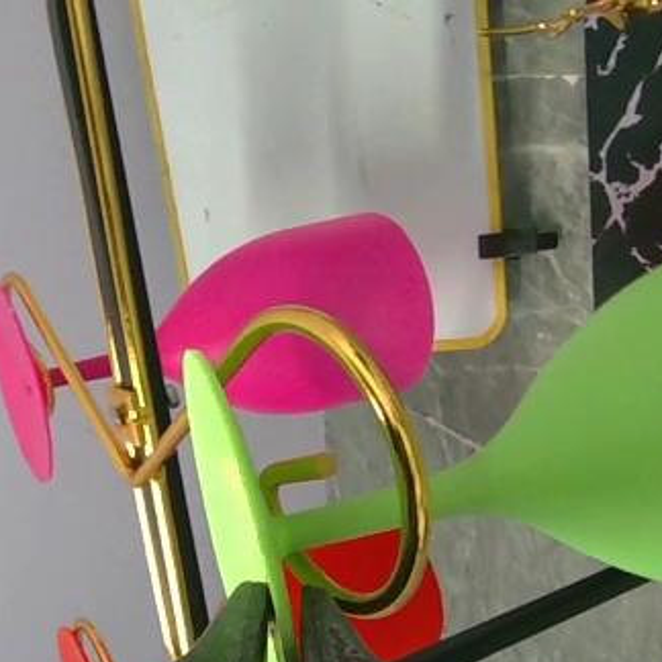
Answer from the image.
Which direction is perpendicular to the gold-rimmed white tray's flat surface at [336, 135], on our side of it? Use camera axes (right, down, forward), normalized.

(-0.41, 0.16, -0.90)

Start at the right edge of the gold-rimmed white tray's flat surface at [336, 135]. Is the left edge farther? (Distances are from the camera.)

yep

